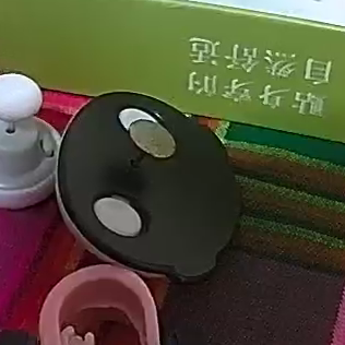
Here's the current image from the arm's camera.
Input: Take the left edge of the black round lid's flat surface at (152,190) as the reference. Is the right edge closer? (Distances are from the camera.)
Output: no
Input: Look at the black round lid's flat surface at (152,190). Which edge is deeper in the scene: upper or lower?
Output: upper
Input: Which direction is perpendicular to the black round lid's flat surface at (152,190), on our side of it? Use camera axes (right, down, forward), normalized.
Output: (0.38, -0.56, -0.74)
